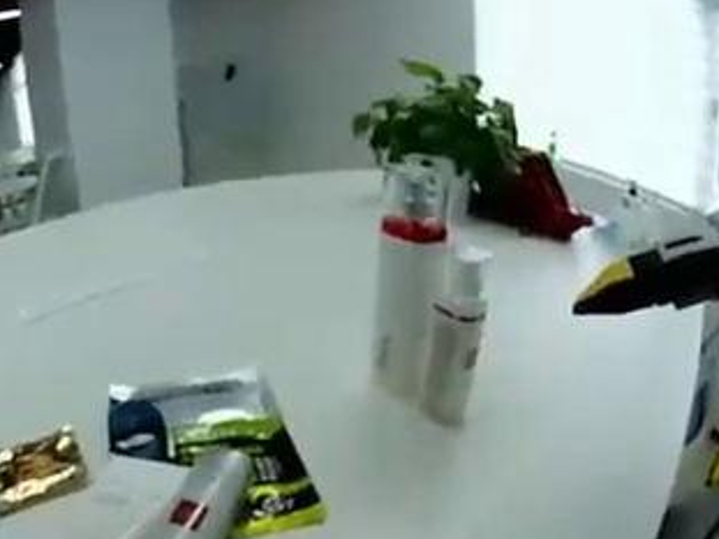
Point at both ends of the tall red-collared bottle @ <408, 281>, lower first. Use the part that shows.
<389, 396> and <421, 166>
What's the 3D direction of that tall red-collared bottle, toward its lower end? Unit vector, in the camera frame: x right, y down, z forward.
(-0.11, 0.97, 0.23)
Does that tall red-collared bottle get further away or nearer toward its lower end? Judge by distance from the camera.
further away
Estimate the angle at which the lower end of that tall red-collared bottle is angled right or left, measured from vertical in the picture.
left by 8 degrees
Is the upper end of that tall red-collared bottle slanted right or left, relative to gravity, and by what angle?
right by 1 degree
